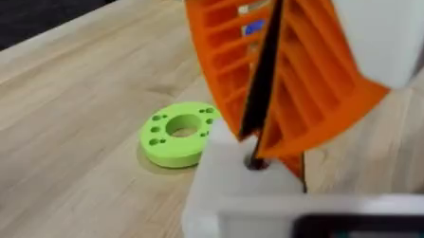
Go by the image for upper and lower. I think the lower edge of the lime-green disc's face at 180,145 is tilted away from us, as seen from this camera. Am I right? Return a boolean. false
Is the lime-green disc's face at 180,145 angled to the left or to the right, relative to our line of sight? left
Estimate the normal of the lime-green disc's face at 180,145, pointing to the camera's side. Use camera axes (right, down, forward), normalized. (-0.12, -0.74, -0.66)
